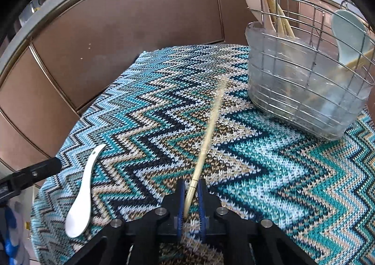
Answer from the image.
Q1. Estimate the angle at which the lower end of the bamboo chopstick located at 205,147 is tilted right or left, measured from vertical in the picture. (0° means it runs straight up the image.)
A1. Left by 17 degrees.

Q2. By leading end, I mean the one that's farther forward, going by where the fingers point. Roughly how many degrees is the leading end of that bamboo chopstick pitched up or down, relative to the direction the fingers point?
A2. Up by 45 degrees.

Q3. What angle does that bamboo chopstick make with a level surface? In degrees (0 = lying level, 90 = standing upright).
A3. 2 degrees.

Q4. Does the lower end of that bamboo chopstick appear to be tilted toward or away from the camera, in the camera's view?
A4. Toward.

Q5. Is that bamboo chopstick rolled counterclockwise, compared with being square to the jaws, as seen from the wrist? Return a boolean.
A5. False

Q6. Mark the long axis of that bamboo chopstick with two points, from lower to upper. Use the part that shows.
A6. 182,217 and 225,76

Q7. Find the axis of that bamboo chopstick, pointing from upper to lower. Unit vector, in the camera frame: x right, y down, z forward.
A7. x=-0.31, y=0.77, z=-0.55

